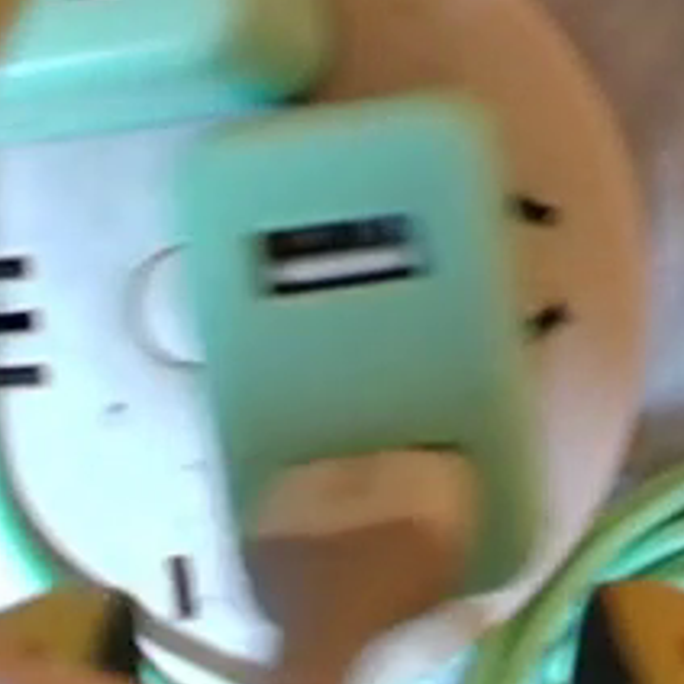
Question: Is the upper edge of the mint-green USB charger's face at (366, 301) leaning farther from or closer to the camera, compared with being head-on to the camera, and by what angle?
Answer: 0°

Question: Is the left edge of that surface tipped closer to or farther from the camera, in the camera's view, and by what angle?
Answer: 1° closer

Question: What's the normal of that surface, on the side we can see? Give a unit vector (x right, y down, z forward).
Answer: (0.00, 0.04, -1.00)

